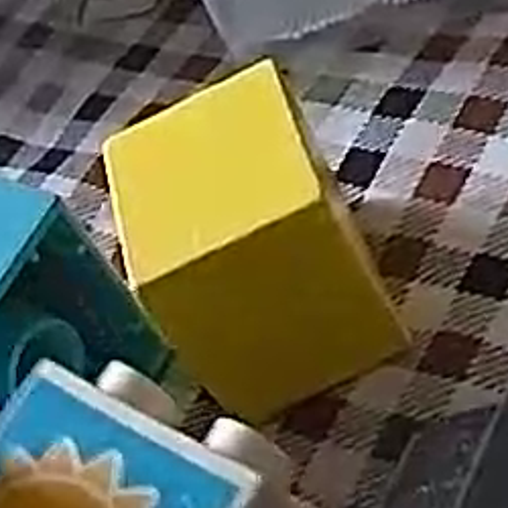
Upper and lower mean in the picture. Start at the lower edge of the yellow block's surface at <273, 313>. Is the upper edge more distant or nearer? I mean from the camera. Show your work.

Normal (right, down, forward): [0.17, 0.64, -0.75]
Result: nearer

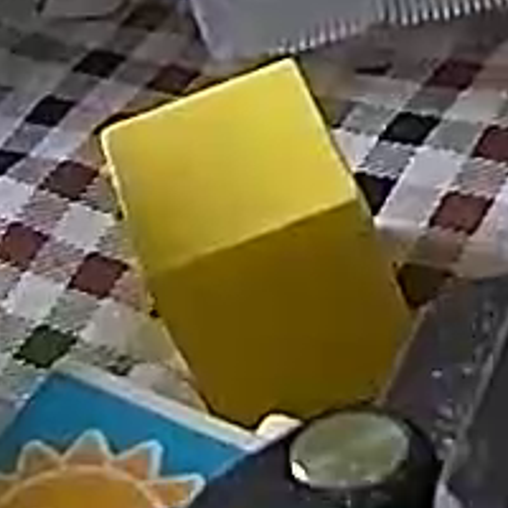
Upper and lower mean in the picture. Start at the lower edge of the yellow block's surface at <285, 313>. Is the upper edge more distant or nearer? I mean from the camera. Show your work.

Normal (right, down, forward): [0.20, 0.54, -0.82]
Result: nearer

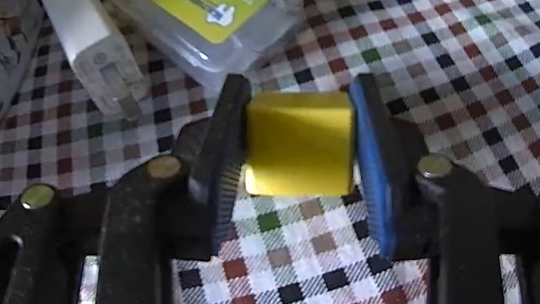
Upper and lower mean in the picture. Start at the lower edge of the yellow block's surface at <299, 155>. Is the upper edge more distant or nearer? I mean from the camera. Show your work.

Normal (right, down, forward): [-0.16, 0.45, -0.88]
Result: nearer

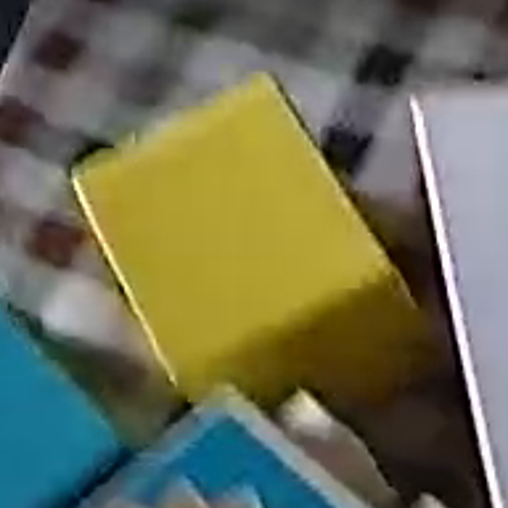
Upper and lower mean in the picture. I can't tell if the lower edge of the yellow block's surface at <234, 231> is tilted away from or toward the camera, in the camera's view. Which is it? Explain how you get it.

Normal (right, down, forward): [-0.25, -0.41, -0.88]
Result: toward the camera

